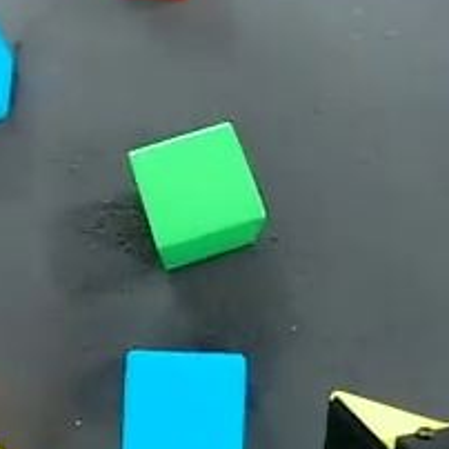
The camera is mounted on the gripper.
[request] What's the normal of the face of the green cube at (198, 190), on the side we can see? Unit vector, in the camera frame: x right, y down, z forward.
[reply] (0.04, -0.27, -0.96)
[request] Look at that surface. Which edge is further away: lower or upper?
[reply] Upper.
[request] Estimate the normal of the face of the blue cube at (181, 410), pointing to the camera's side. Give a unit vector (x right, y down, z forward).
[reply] (0.05, -0.31, -0.95)
